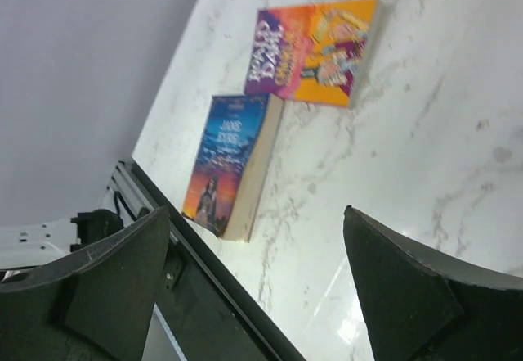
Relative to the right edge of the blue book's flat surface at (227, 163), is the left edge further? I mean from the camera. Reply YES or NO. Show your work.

Normal (right, down, forward): [-0.72, -0.21, -0.66]
Result: YES

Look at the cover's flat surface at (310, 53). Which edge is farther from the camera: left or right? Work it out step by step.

Normal (right, down, forward): [-0.70, -0.06, -0.72]
Result: Left

